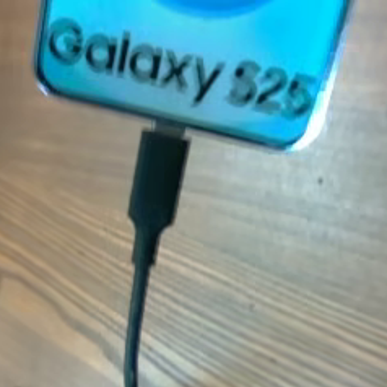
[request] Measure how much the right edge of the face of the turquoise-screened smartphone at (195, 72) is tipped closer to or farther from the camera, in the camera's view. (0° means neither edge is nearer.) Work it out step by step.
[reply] Normal (right, down, forward): x=-0.11, y=0.03, z=-0.99
Result: closer by 6 degrees
